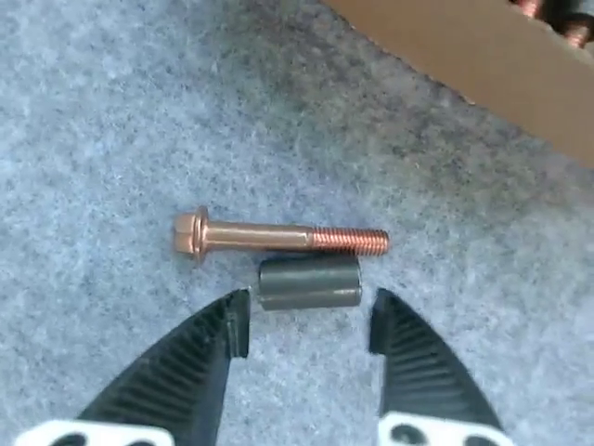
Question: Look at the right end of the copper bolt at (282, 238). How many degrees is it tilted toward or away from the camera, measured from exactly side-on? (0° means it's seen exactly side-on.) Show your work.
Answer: Ends: right (389, 242); left (173, 233)
Axis, left to right (right, down, forward): [1.00, 0.04, 0.01]
Result: 2 deg toward the camera

